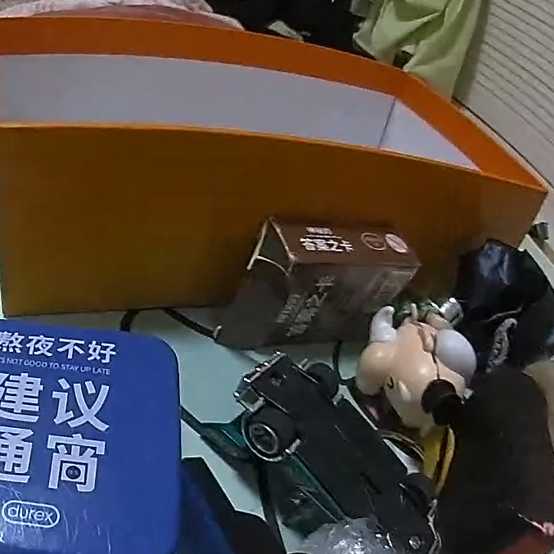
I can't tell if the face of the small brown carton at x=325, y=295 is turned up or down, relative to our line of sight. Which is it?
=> down
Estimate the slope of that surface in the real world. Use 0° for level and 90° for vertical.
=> 90 degrees
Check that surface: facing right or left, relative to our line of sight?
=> right
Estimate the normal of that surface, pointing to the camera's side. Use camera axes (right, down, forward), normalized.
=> (0.39, 0.67, -0.63)
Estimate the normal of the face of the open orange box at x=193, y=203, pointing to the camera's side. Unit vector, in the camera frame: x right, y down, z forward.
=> (0.37, 0.68, -0.64)
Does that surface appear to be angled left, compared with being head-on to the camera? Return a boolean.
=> false
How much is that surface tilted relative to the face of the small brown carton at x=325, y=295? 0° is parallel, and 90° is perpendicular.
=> 2 degrees
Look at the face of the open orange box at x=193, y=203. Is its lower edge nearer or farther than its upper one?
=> farther
